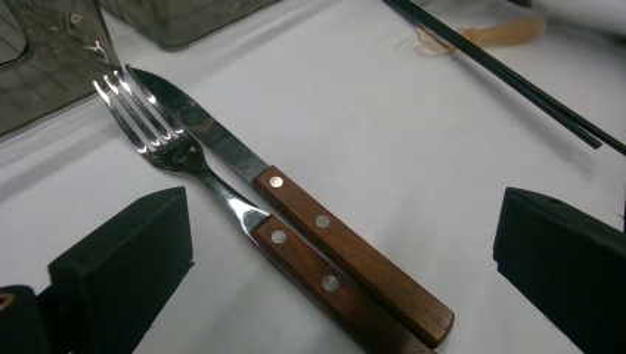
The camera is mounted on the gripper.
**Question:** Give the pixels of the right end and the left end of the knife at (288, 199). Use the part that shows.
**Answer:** (446, 335) and (129, 63)

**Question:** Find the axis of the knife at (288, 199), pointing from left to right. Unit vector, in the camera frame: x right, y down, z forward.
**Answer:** (0.73, 0.58, -0.36)

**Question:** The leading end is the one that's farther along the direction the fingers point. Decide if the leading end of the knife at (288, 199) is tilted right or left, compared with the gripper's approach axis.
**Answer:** left

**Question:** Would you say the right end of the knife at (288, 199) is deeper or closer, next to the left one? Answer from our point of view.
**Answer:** closer

